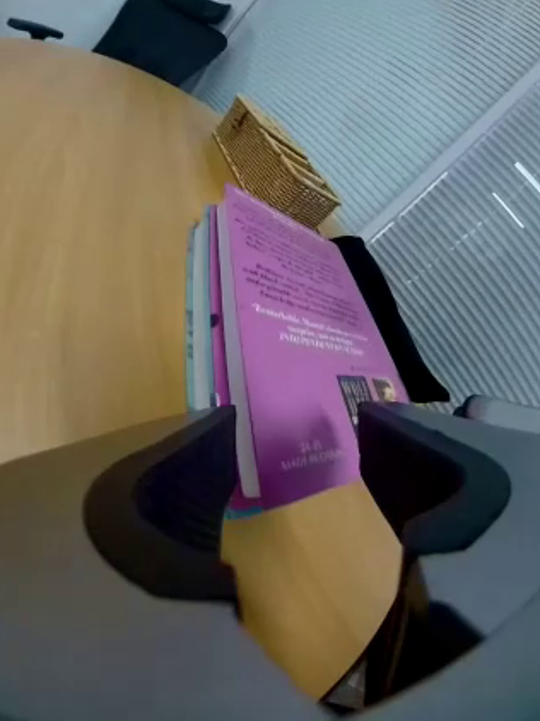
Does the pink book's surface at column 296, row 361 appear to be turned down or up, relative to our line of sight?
up

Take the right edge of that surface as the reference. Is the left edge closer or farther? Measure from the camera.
closer

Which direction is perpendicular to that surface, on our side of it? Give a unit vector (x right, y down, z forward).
(0.56, -0.42, -0.71)

